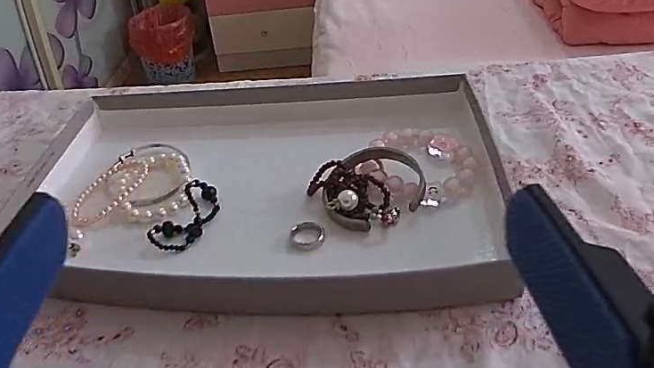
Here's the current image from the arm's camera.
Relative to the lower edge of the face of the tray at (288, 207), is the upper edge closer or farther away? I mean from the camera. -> farther away
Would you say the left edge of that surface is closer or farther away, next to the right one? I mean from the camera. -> farther away
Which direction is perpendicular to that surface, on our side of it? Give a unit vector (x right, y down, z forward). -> [-0.10, -0.76, -0.65]
